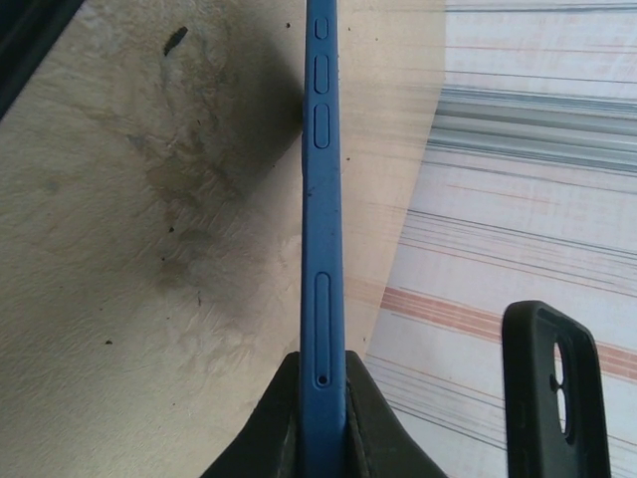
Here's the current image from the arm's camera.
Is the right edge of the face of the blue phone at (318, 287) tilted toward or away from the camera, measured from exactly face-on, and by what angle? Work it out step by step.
Normal (right, down, forward): (0.09, -0.34, -0.94)
Result: away from the camera by 5 deg
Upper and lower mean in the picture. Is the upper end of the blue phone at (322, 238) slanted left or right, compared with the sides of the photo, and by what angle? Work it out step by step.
Ends: upper (321, 0); lower (323, 477)
Result: 0 deg
